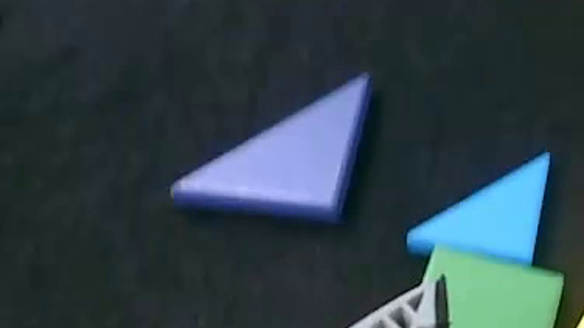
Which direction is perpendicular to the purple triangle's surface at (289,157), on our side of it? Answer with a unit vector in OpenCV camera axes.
(-0.22, -0.52, -0.83)
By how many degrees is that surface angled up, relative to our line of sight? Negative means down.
33
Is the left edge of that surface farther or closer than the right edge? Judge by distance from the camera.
Farther.
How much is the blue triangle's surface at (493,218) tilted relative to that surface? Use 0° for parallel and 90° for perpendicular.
1°.
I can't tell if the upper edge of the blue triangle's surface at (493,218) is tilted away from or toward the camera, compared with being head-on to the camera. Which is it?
Away.
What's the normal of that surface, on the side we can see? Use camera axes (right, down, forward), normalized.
(-0.21, -0.52, -0.83)
